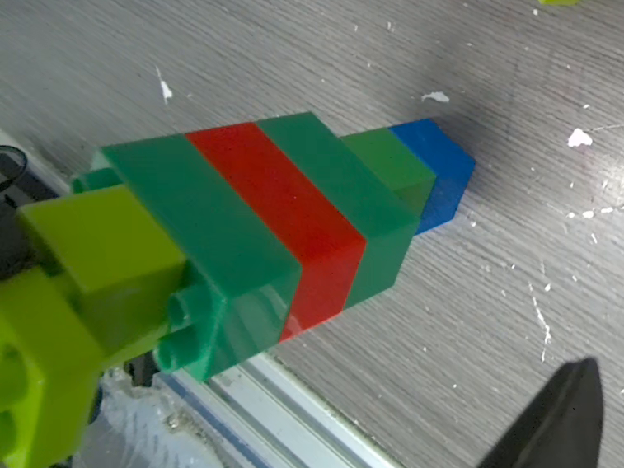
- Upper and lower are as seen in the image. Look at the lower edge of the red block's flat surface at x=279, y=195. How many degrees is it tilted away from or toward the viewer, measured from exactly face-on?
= 42° toward the viewer
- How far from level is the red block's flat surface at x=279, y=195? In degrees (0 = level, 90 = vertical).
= 89°
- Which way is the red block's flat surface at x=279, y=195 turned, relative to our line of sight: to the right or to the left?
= to the right
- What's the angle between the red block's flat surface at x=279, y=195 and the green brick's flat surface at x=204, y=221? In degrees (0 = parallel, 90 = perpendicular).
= 1°
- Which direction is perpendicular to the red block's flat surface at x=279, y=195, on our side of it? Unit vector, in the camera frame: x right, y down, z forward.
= (0.19, -0.63, -0.76)
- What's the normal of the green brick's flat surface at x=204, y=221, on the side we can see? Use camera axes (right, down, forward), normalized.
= (0.21, -0.63, -0.74)
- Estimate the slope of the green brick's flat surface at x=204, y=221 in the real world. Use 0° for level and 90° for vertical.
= 90°
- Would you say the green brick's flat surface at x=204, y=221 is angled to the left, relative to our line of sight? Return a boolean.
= false
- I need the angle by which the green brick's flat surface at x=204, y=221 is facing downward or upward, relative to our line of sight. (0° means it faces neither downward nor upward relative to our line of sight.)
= 41° upward
